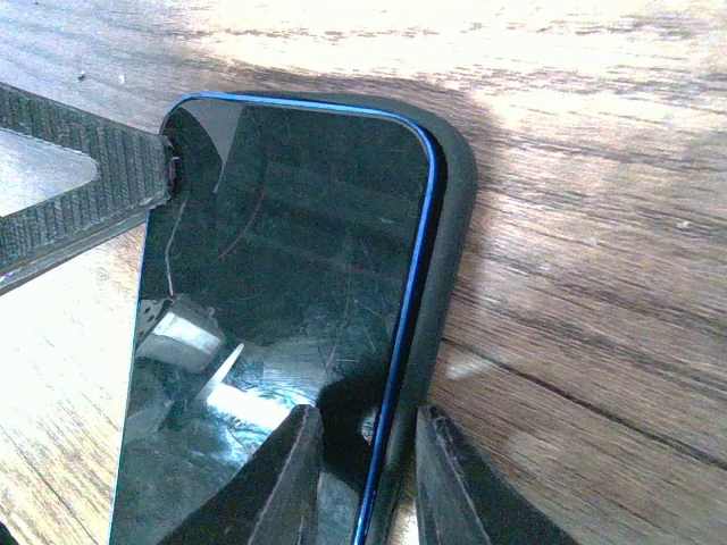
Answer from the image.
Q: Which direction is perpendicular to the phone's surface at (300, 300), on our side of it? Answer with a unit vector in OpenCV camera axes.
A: x=-0.49, y=0.06, z=-0.87
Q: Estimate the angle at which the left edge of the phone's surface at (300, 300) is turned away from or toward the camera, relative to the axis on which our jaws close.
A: Away by 29 degrees
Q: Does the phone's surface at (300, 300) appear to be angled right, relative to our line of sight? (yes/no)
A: No
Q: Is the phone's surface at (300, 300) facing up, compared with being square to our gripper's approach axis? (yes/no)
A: Yes
